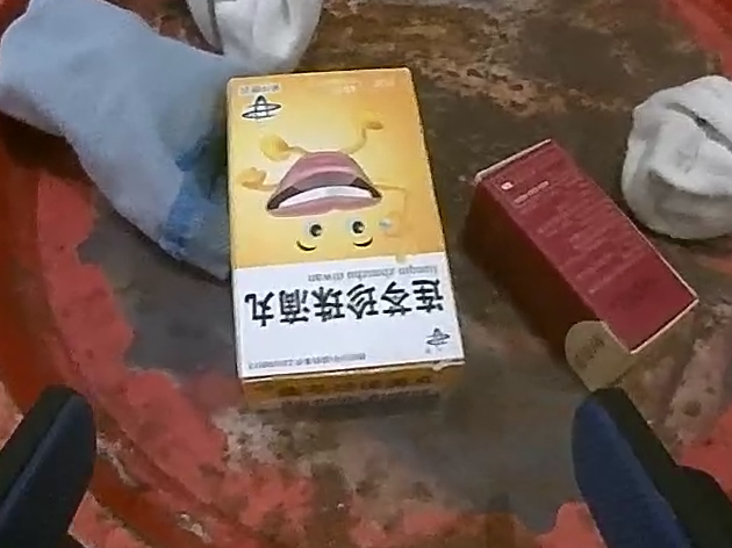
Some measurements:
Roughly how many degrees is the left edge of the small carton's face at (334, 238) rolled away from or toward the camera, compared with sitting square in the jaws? 1 deg toward the camera
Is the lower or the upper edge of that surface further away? the upper edge
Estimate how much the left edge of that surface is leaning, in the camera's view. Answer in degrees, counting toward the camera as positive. 2
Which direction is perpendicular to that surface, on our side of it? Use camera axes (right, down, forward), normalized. x=0.07, y=-0.41, z=-0.91
